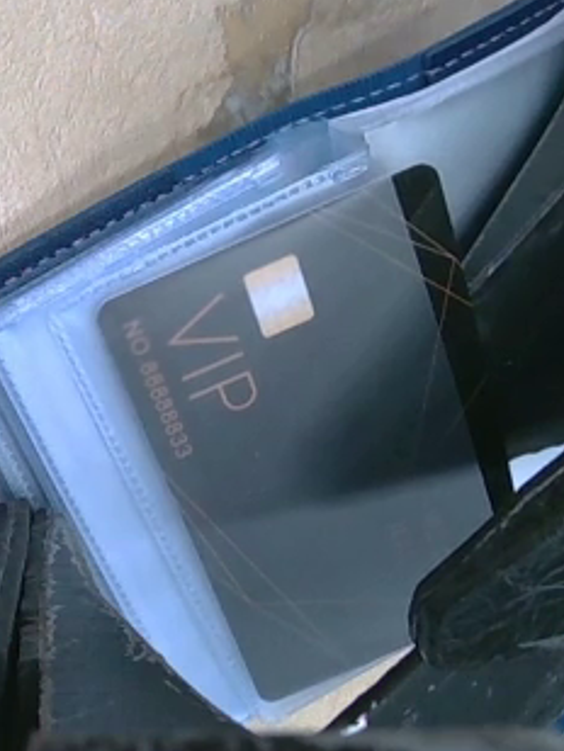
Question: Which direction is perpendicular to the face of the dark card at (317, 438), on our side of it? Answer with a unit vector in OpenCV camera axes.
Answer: x=0.34, y=0.37, z=-0.86

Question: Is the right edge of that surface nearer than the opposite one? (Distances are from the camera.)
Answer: no

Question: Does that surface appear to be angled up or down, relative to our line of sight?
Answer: down

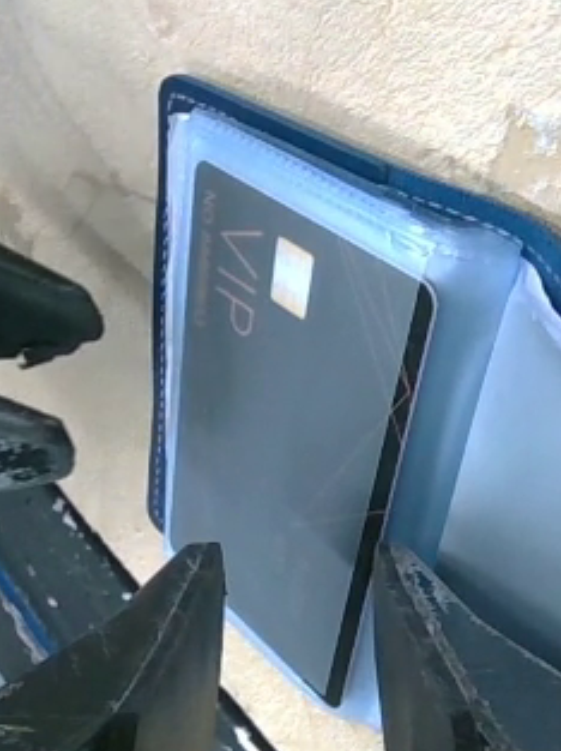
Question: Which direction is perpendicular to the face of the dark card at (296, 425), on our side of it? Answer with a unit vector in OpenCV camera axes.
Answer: x=-0.78, y=0.23, z=-0.59

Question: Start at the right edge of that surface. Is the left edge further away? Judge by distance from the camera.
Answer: yes

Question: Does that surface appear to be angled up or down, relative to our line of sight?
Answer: down

